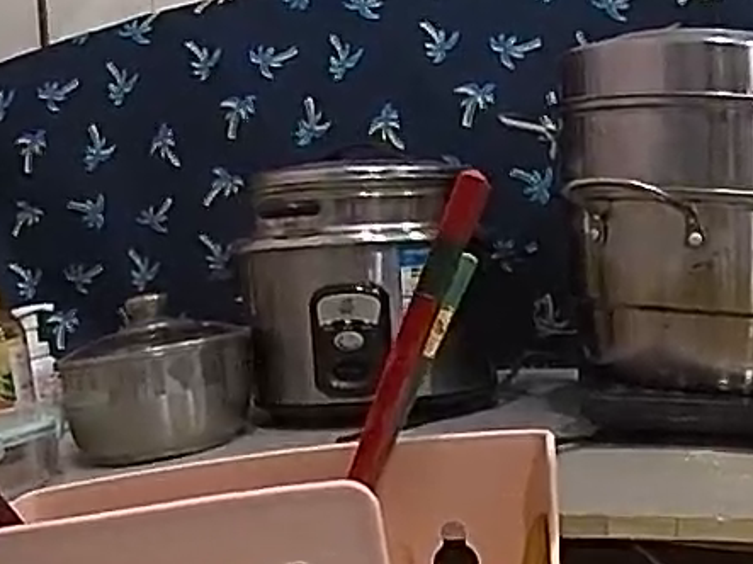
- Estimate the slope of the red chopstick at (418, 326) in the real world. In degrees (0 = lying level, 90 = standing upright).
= 66°
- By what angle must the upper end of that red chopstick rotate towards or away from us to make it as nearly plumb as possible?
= turn it away from us by 2°
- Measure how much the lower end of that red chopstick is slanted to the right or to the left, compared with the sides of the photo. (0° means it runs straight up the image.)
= to the left by 20°
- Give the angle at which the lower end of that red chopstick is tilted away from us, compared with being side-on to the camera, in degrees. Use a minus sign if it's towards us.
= 6
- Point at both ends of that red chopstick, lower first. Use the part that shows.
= (361, 485) and (479, 170)
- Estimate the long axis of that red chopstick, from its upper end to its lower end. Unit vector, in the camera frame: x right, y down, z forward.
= (-0.31, 0.95, 0.07)
